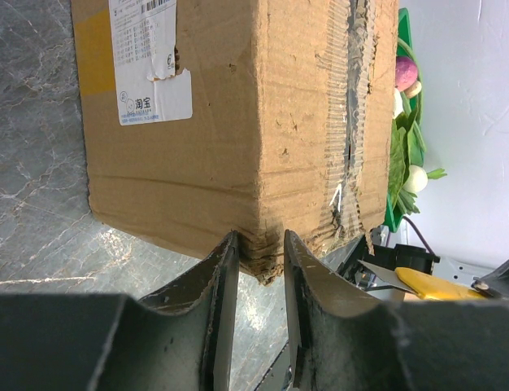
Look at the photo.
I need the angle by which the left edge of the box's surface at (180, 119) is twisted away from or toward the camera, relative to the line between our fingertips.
Away by 40 degrees
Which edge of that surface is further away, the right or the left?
Left
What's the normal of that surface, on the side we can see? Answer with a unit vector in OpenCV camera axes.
(-0.67, 0.17, -0.72)
